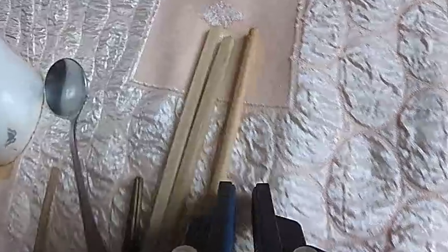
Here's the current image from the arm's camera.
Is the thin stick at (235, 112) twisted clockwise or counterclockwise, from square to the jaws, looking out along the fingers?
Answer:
Clockwise
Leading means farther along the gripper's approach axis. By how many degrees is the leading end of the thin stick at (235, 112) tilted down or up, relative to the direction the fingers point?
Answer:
58 deg up
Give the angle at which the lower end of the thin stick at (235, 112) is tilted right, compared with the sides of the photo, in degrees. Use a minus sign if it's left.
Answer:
-14
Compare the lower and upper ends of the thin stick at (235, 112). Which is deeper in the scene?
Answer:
Upper
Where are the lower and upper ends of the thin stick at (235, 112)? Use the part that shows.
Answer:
(214, 197) and (255, 28)
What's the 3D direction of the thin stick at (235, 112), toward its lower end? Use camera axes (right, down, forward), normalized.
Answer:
[-0.24, 0.95, -0.21]
